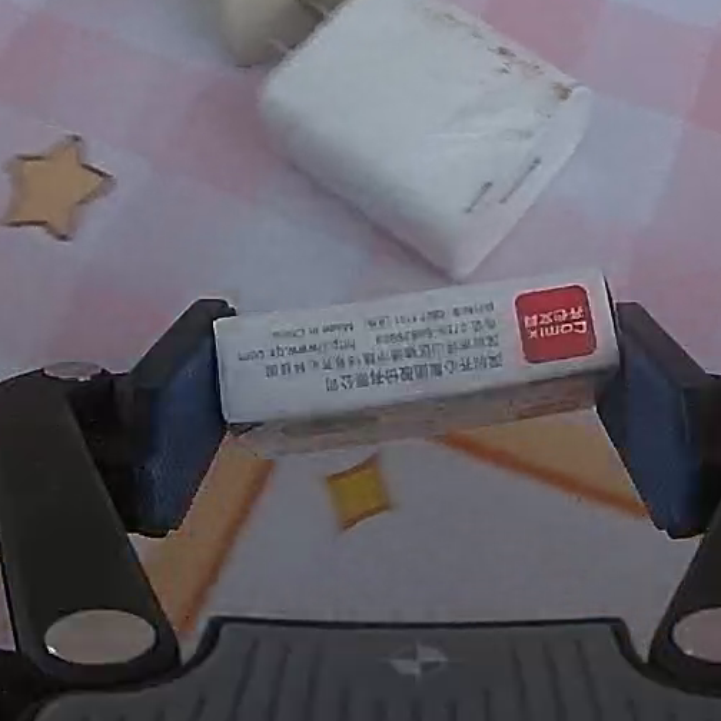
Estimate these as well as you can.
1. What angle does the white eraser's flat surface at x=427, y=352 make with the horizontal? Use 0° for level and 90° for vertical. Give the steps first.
Normal (right, down, forward): x=-0.07, y=-0.26, z=-0.96
Up: x=-0.13, y=-0.30, z=-0.95
Result: 4°
